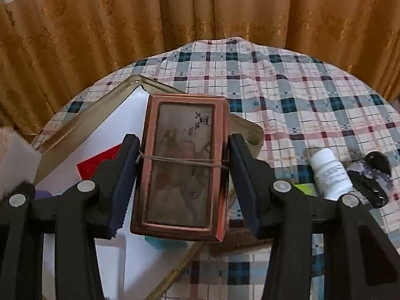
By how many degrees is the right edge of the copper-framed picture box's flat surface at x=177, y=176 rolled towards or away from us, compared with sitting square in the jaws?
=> Towards by 4 deg.
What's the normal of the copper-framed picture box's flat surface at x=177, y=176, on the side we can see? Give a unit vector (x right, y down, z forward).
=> (0.01, -0.23, -0.97)
